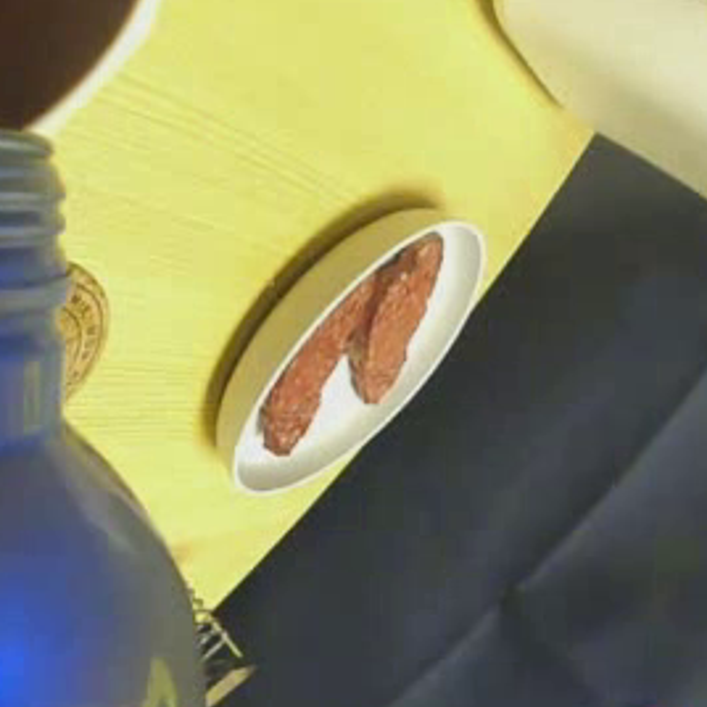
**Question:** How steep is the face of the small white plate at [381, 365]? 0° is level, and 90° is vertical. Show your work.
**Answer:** Normal (right, down, forward): [0.73, 0.57, -0.38]
Up: [0.73, 0.55, -0.41]
Result: 2 degrees.

